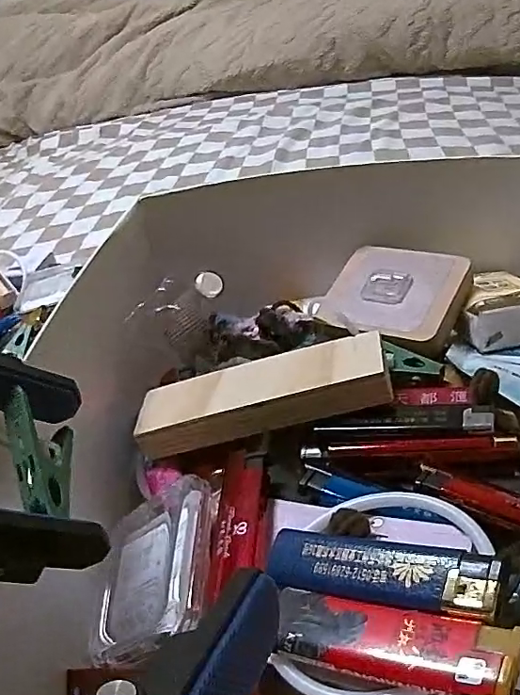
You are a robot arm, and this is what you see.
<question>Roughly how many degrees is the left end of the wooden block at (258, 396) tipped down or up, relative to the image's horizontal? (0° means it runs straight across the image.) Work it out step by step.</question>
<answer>Ends: left (133, 431); right (386, 365)
Result: 15° down</answer>
